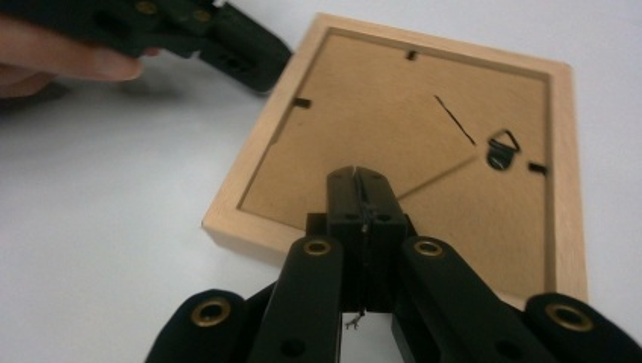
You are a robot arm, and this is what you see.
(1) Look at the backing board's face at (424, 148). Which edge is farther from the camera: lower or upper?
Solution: Upper.
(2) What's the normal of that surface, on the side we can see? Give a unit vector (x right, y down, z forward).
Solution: [0.02, -0.49, -0.87]
